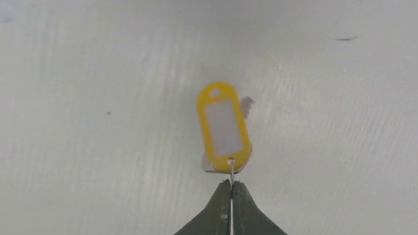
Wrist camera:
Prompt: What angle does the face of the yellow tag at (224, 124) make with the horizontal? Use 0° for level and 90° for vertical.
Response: 35 degrees

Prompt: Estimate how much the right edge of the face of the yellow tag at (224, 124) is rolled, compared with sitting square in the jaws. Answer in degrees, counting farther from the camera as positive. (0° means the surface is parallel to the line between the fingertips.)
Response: 2

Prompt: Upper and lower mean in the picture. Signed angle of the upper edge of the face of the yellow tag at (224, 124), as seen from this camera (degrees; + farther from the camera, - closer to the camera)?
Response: 25

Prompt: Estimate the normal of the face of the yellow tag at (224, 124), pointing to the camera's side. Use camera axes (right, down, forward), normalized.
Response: x=-0.05, y=-0.44, z=-0.90

